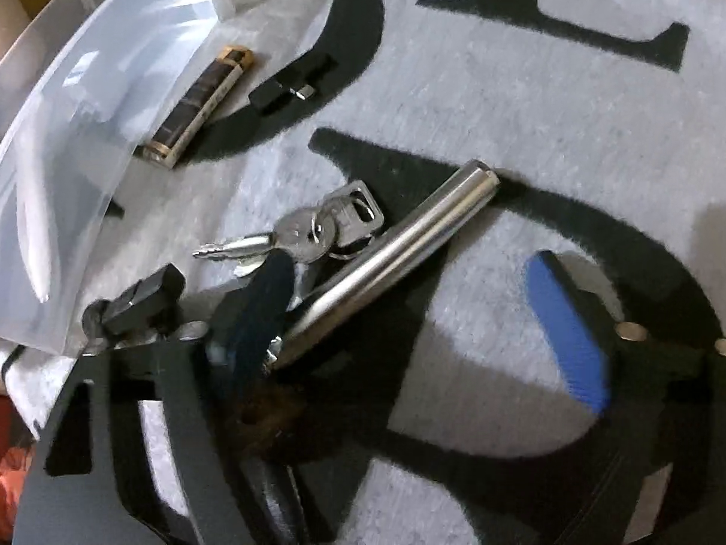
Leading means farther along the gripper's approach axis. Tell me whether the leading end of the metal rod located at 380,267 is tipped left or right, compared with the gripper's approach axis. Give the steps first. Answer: Ends: right 491,168; left 266,360
Axis, left to right (right, down, forward): x=0.76, y=-0.65, z=0.08
Fingers: x=0.11, y=-0.52, z=0.84
Result: right
